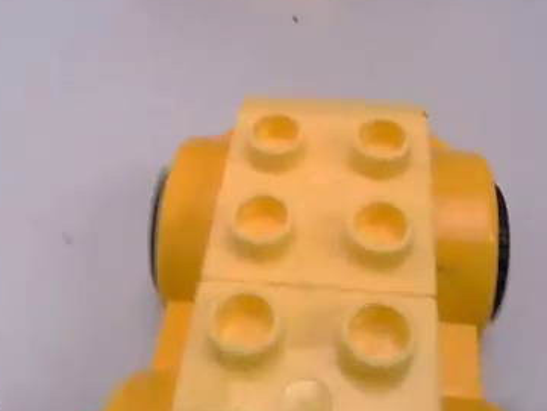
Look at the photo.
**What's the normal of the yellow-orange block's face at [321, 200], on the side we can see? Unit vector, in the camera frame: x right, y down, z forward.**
x=-0.06, y=-0.61, z=-0.79

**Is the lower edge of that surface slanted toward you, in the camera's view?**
Yes.

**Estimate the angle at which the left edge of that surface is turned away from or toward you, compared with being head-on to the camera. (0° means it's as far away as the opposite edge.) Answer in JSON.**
{"direction": "none", "degrees": 0}

